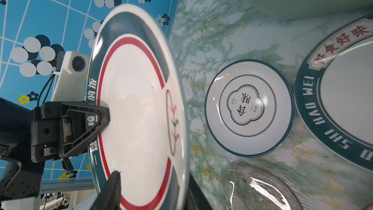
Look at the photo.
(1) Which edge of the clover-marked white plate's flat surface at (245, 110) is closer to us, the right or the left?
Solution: The right edge.
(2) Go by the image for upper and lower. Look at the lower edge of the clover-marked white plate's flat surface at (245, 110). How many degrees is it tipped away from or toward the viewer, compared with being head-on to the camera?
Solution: 4 deg toward the viewer.
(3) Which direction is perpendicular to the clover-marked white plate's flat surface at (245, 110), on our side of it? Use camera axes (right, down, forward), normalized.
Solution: [-0.76, -0.08, -0.65]
